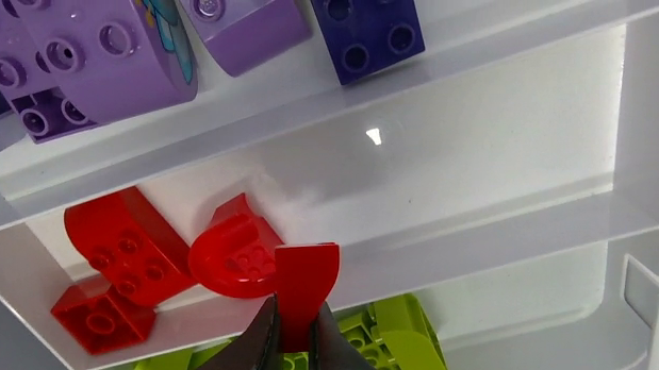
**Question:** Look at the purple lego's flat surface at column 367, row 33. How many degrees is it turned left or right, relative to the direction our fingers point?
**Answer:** right by 7°

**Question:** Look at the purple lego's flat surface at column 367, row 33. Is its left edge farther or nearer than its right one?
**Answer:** nearer

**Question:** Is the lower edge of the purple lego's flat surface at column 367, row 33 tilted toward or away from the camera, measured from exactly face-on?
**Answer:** away

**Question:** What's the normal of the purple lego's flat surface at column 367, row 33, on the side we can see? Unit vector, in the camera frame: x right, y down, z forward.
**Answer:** (0.13, 0.46, -0.88)

